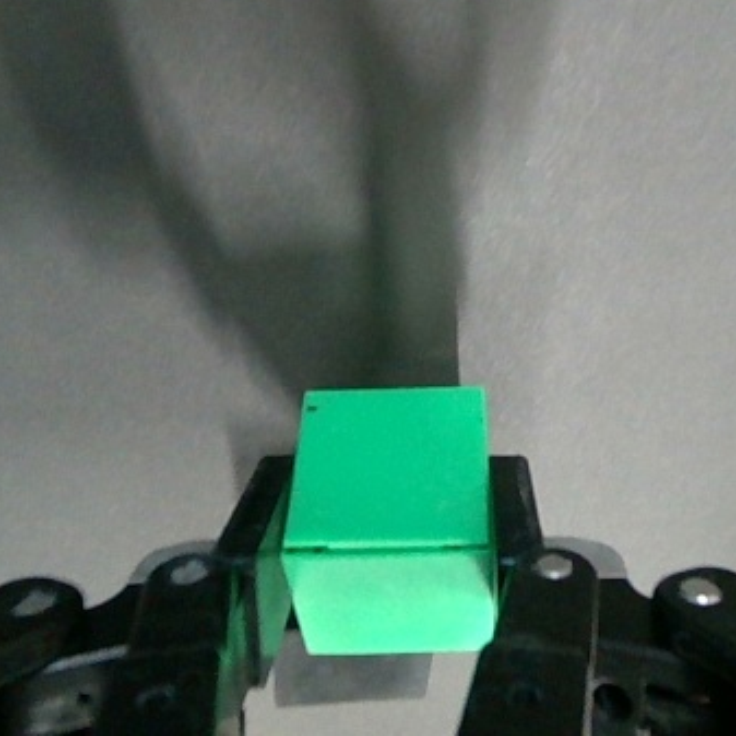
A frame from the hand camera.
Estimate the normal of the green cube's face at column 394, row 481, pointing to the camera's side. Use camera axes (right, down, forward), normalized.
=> [-0.07, -0.68, -0.73]
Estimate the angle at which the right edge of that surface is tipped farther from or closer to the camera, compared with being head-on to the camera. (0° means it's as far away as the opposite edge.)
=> Closer by 4 deg
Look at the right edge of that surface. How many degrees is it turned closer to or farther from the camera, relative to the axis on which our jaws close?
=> Farther by 1 deg
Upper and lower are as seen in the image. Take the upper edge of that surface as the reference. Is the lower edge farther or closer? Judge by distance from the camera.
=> Closer
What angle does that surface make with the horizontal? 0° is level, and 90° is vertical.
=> 89 deg
